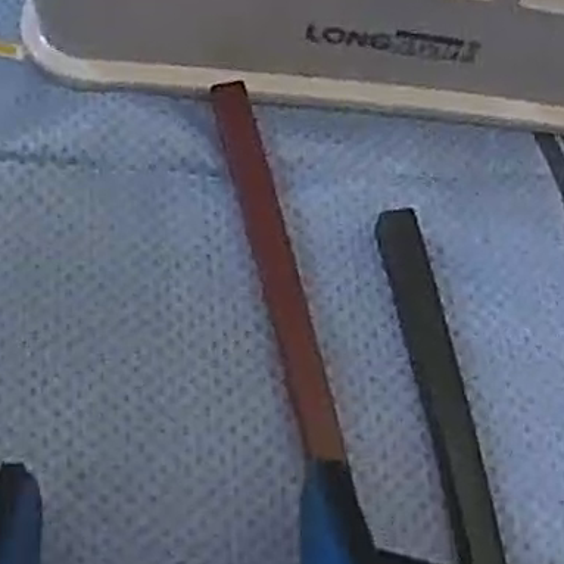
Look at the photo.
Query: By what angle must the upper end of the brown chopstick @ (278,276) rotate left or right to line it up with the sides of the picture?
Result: Turn it 16° right
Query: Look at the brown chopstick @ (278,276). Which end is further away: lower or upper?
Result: The upper end
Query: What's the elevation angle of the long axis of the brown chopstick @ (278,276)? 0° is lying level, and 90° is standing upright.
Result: 1°
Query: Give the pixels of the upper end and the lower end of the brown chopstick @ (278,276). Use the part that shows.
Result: (224,85) and (330,467)
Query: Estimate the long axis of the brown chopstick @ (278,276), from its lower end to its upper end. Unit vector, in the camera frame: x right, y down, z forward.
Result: (-0.24, -0.87, 0.42)
